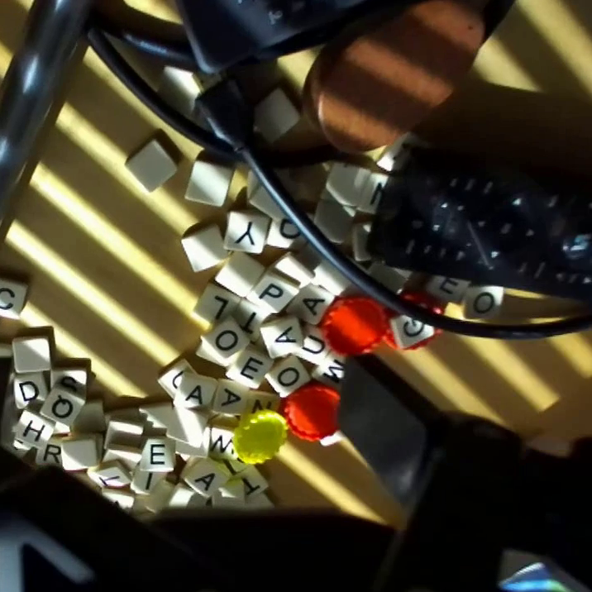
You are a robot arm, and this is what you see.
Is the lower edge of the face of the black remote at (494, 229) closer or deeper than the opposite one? deeper
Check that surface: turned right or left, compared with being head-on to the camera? right
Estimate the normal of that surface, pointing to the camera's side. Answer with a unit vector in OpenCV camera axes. (0.39, 0.42, -0.82)
